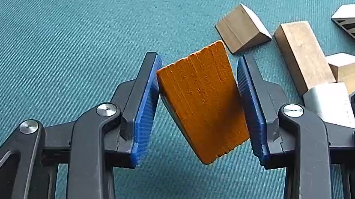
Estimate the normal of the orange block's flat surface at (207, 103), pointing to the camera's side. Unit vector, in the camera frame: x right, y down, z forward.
(0.25, 0.44, -0.86)

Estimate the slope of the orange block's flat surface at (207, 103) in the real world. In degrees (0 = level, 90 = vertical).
49°.

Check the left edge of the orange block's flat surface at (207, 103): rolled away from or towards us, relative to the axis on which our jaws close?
Towards.

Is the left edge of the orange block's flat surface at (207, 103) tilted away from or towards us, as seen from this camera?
Towards.

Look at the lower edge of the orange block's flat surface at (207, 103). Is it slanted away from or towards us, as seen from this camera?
Away.

